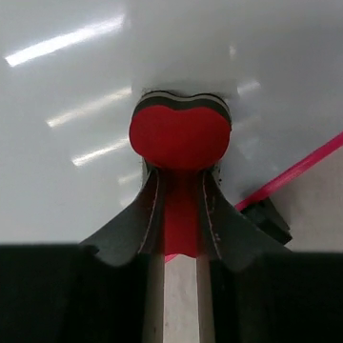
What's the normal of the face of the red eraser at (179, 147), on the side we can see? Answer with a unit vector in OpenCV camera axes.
x=-0.07, y=0.37, z=-0.93
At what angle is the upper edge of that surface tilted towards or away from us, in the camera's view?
Towards by 18°.
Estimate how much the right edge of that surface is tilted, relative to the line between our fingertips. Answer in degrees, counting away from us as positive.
-2
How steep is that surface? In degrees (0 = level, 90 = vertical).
28°.
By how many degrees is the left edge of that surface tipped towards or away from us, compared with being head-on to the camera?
Away by 3°.
